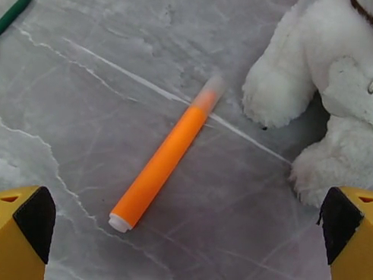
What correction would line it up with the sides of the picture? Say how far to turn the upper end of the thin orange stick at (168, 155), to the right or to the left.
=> Turn it 35° to the left.
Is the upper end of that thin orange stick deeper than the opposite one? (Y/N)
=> Y
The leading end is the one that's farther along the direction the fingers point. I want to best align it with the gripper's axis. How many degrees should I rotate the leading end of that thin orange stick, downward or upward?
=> Turn it 13° downward.
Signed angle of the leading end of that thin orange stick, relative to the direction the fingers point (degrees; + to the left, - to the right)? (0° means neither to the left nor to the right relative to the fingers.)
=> -30
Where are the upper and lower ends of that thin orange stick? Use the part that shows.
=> (221, 77) and (115, 229)
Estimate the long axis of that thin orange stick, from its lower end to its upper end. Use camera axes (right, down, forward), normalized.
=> (0.48, -0.73, 0.49)
